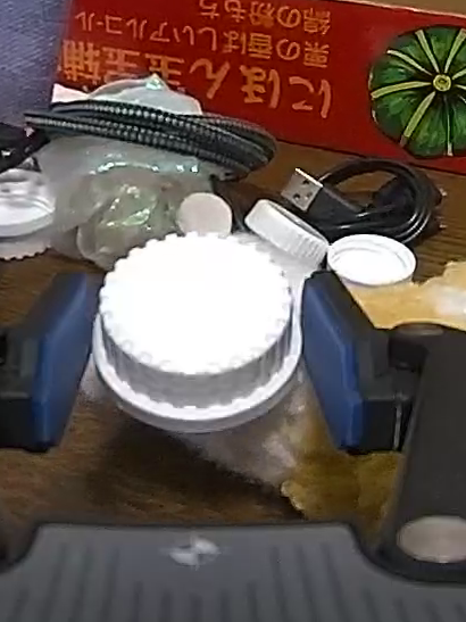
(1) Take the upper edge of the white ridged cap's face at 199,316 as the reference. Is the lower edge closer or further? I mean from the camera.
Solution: Closer.
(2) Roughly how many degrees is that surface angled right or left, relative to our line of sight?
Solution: Left by 3°.
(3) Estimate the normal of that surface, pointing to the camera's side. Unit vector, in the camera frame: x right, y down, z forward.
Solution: (-0.01, -0.62, -0.78)
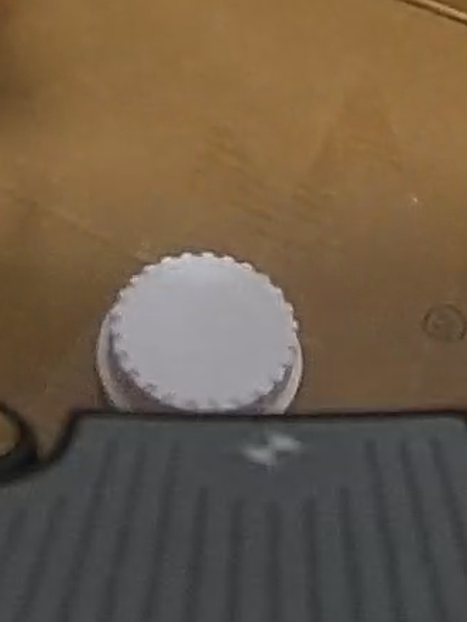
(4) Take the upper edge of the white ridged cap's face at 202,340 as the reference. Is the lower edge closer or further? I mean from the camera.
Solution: Closer.
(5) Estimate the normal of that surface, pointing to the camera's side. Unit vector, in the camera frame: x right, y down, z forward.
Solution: (0.09, -0.46, -0.88)
